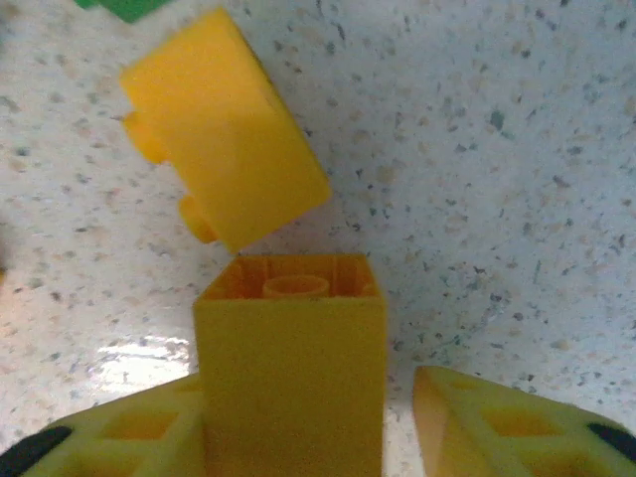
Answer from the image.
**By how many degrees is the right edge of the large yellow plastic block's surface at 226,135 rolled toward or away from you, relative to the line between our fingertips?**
0°

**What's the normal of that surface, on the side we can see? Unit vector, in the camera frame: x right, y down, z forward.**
[-0.01, 0.24, -0.97]

